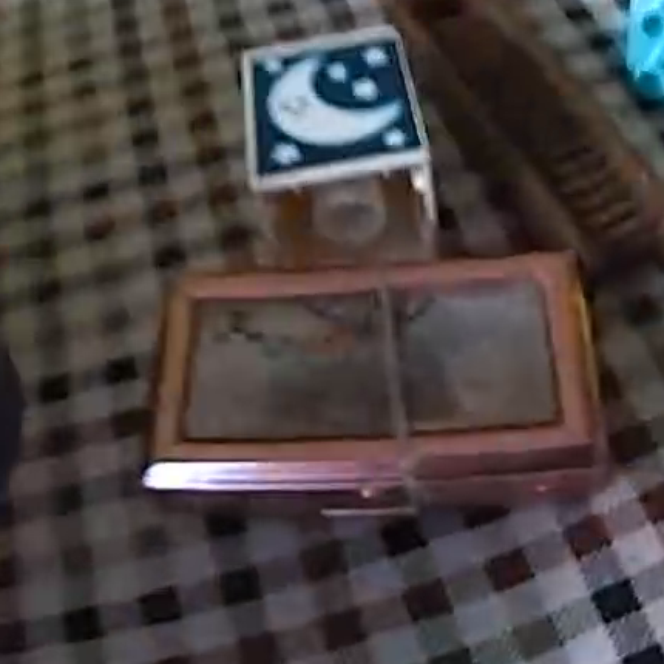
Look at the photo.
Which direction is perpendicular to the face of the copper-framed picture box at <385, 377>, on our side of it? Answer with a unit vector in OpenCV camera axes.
x=-0.15, y=-0.53, z=-0.84

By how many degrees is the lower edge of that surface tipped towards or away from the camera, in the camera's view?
Towards the camera by 29 degrees.

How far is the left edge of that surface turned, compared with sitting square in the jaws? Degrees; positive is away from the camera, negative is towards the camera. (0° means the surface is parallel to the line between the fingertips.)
7

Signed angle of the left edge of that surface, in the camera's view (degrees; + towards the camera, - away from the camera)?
-7

